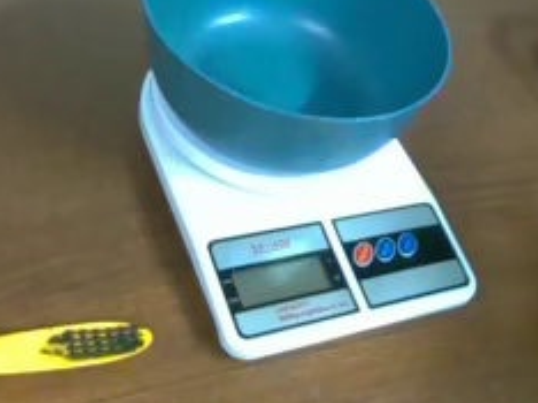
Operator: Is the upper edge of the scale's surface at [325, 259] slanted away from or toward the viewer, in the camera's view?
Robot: Away from the viewer.
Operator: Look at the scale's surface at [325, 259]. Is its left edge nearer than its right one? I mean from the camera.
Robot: Yes.
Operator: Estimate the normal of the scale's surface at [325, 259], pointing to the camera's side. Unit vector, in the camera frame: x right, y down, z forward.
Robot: [0.26, -0.55, -0.79]
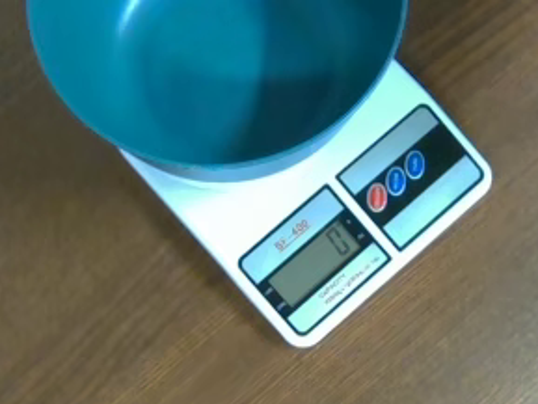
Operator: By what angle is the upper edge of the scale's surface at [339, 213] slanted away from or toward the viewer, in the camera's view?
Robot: Away from the viewer by 13°.
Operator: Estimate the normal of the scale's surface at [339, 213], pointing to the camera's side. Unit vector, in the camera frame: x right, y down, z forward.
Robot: [0.04, -0.24, -0.97]
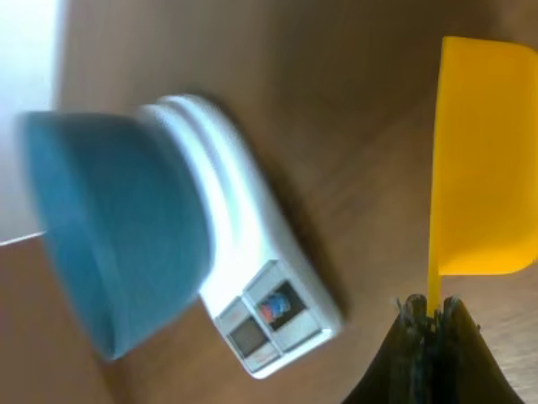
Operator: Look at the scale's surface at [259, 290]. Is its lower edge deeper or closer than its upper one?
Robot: Deeper.
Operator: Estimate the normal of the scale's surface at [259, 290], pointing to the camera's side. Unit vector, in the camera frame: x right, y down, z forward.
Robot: [-0.79, 0.36, -0.50]
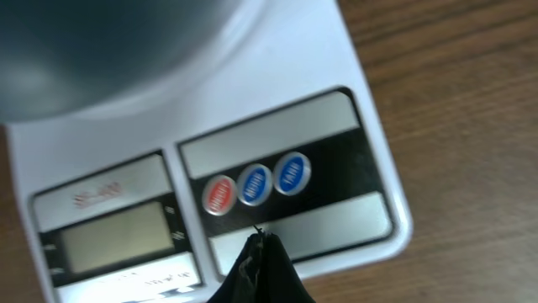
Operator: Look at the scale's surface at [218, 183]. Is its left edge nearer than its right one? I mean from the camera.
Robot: No.
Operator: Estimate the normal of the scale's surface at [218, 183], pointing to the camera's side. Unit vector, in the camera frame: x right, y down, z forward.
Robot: [-0.18, -0.01, -0.98]
